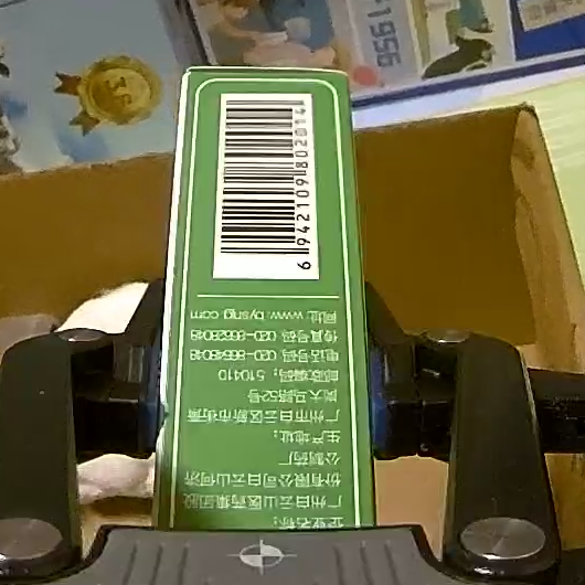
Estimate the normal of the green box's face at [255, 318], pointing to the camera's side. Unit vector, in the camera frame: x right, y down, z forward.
(0.04, -0.42, -0.91)
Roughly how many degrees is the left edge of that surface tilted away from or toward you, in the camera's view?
0°
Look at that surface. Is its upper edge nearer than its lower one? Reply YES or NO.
NO
